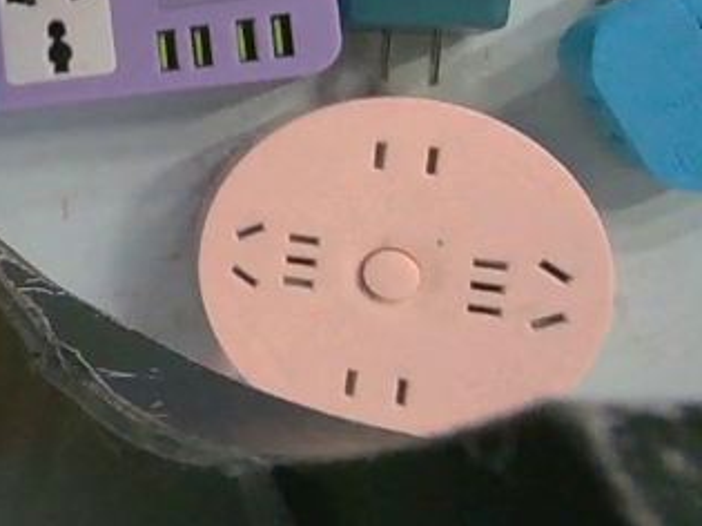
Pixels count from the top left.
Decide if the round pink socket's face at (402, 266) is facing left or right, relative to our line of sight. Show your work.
Normal (right, down, forward): [0.15, 0.15, -0.98]
Result: Right

